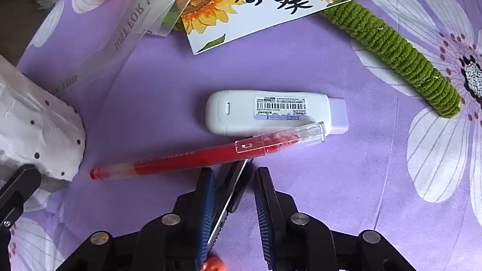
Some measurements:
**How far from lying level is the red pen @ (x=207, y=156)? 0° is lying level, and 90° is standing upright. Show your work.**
Ends: right (x=325, y=130); left (x=89, y=176)
Axis, left to right (right, down, forward): [0.97, -0.21, -0.14]
Up: [-0.09, -0.26, -0.96]
Result: 6 degrees

